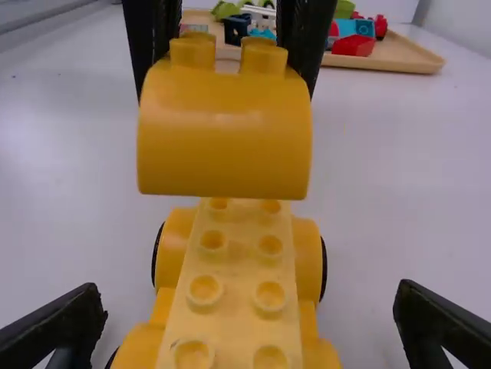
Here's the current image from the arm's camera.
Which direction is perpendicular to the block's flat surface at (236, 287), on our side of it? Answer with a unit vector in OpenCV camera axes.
[0.05, -0.78, -0.62]
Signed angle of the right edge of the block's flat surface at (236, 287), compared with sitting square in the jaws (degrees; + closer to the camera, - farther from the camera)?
-4
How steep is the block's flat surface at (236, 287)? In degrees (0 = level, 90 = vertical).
1°
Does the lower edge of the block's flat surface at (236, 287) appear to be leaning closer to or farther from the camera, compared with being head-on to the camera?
closer
